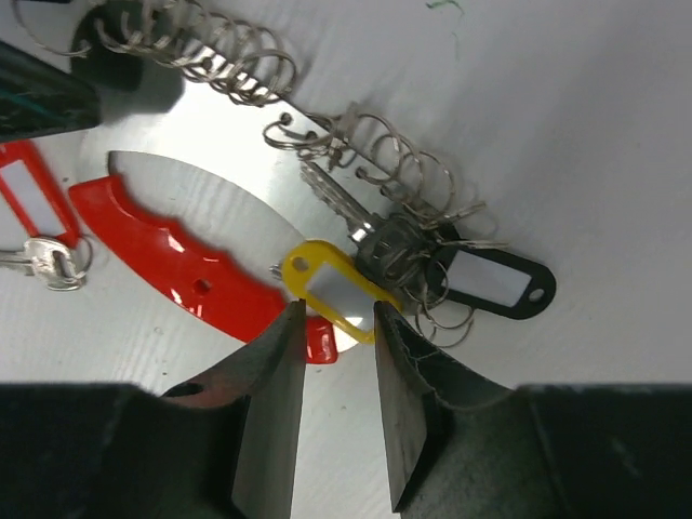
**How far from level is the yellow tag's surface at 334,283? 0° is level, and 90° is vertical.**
3°

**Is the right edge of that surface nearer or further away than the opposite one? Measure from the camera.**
nearer

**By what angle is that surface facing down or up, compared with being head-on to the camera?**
23° down

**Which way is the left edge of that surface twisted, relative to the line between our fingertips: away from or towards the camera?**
away

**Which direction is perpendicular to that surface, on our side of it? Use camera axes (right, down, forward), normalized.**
x=-0.16, y=0.33, z=-0.93

